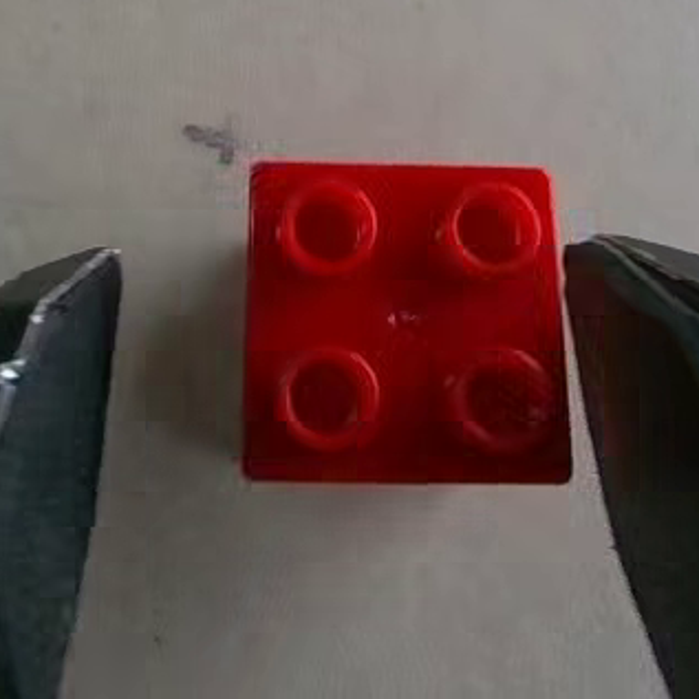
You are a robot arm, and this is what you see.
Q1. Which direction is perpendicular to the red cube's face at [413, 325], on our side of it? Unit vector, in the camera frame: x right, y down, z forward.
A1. [0.09, -0.11, -0.99]

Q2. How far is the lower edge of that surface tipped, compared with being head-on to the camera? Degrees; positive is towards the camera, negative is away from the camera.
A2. 8

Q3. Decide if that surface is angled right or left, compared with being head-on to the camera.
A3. Right

